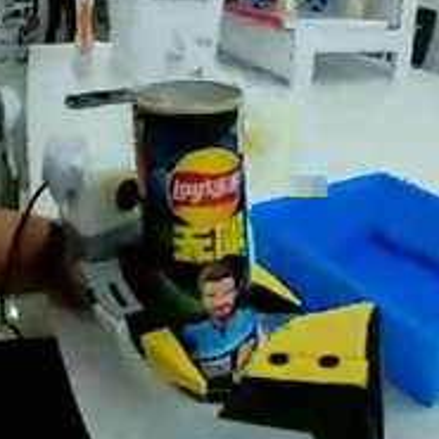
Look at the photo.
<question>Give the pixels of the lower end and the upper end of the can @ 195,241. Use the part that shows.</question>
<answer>229,396 and 181,81</answer>
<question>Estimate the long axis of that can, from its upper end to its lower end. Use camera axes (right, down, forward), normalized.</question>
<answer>[0.08, 0.89, 0.45]</answer>
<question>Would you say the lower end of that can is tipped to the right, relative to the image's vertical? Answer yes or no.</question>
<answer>yes</answer>
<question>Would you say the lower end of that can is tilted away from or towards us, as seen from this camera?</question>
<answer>away</answer>
